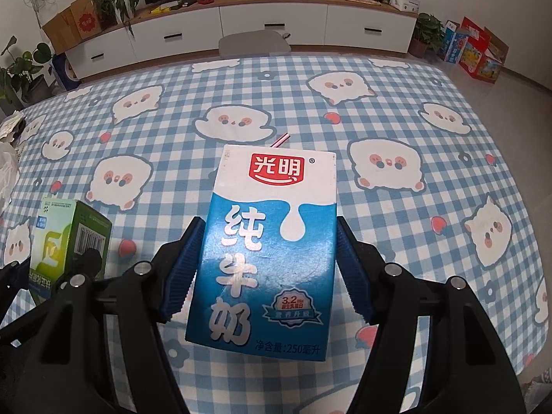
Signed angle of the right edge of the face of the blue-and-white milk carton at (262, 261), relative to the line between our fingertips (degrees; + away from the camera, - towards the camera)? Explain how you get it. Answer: Normal (right, down, forward): (-0.03, -0.37, -0.93)
Line between the fingertips: (1.00, 0.00, 0.02)
Result: -3
